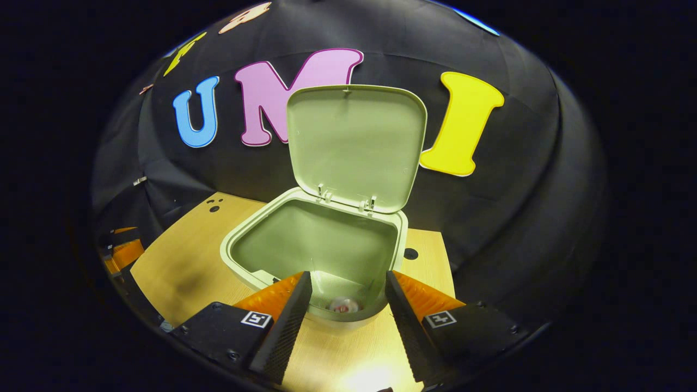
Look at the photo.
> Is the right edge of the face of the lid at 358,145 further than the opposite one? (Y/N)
N
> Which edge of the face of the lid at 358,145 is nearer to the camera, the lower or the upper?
The upper edge.
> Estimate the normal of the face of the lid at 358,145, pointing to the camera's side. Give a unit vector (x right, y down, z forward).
(-0.38, 0.54, -0.75)
